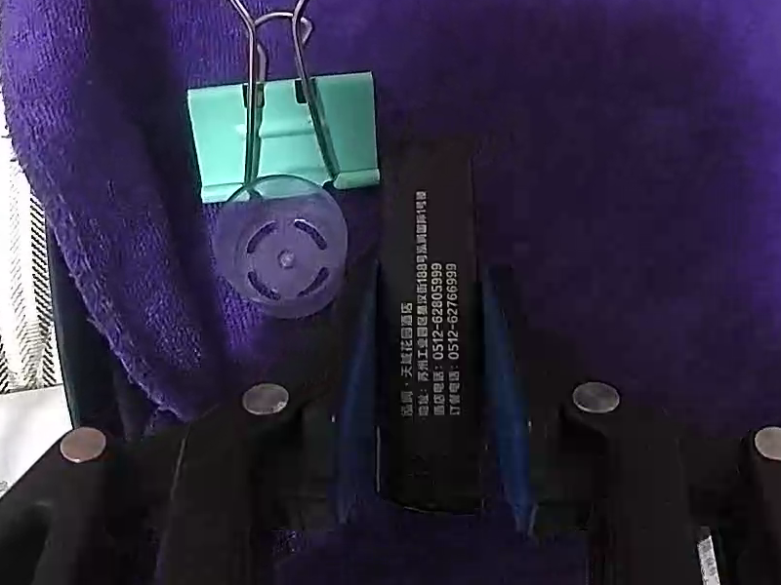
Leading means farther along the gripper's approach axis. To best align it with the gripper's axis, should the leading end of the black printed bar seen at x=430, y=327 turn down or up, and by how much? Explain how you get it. Ends: upper x=427, y=139; lower x=434, y=514
Axis, lower to upper (right, down, forward): [0.01, -0.97, 0.25]
Fingers: [0.04, -0.51, 0.86]
Result: turn it 45 deg down
